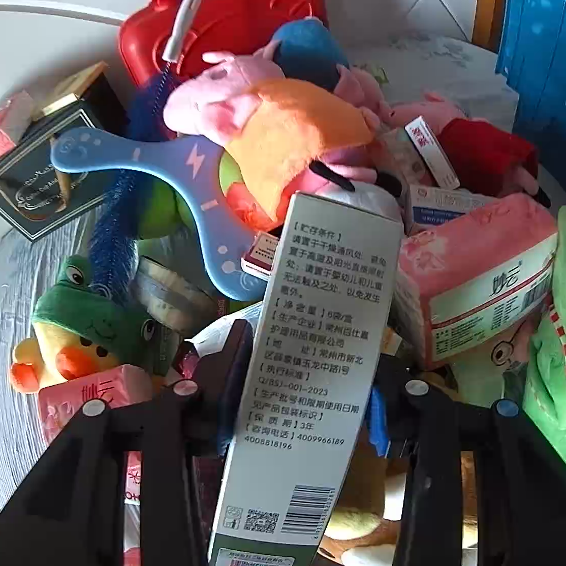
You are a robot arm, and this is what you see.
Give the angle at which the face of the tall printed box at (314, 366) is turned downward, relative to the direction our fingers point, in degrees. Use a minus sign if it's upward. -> -25
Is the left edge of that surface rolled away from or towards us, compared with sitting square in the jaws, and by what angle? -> towards by 6°
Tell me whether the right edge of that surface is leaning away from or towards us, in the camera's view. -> away
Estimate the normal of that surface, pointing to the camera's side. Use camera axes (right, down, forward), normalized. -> x=0.08, y=-0.06, z=-1.00
